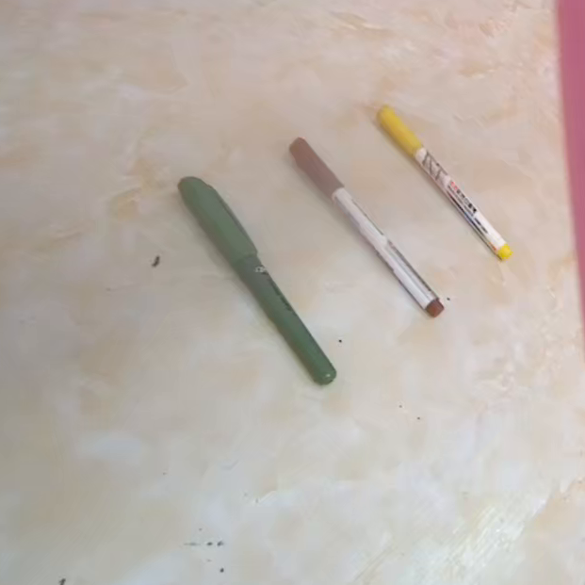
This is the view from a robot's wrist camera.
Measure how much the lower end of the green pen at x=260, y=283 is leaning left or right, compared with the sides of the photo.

35 degrees right

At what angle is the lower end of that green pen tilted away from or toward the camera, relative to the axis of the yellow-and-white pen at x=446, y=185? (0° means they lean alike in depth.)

2 degrees toward

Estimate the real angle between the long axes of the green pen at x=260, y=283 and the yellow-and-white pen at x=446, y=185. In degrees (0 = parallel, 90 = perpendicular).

4 degrees

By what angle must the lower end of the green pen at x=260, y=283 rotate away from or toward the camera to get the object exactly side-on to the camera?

turn it 24 degrees away from the camera

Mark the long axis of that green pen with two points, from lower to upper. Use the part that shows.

x=329, y=383 and x=187, y=176

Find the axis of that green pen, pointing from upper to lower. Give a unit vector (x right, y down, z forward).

[0.51, 0.77, -0.37]

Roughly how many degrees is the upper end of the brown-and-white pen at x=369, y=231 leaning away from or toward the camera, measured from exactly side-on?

20 degrees away

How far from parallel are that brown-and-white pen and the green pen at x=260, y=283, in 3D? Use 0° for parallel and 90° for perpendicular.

5 degrees

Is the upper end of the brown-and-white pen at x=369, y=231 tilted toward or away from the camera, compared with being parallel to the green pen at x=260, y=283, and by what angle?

3 degrees toward

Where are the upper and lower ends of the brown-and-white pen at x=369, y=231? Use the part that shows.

x=292, y=142 and x=440, y=313

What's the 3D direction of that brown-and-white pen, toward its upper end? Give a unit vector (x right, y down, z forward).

[-0.58, -0.74, 0.33]

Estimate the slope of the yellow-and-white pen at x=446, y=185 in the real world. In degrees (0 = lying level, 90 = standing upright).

1 degree

